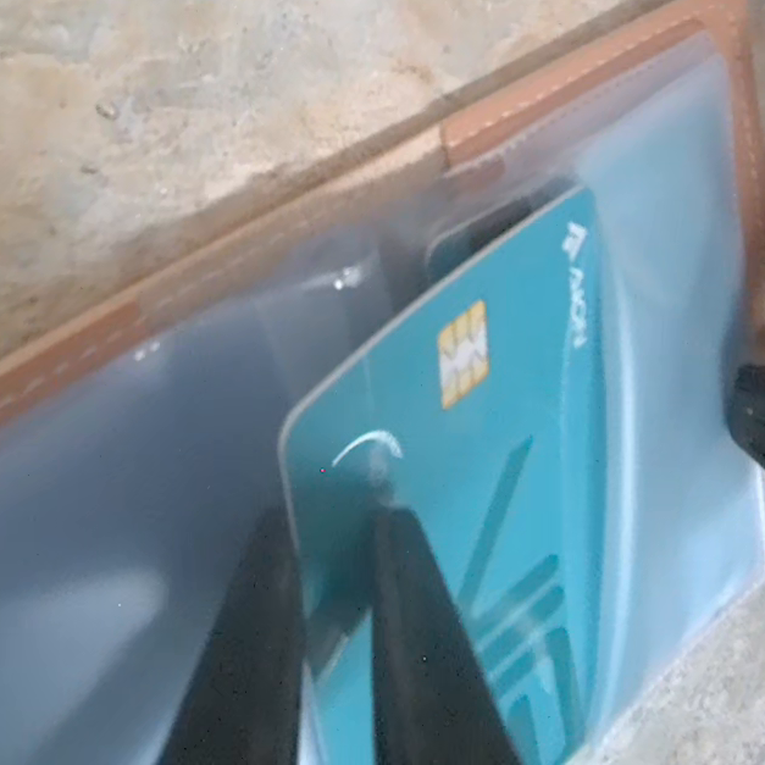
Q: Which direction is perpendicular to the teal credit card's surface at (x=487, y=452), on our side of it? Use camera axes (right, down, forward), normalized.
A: [0.55, 0.42, -0.72]
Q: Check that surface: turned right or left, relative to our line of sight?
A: Right
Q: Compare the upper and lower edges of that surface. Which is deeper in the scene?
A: Lower
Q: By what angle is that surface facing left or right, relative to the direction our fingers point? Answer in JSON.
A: {"direction": "right", "degrees": 32}
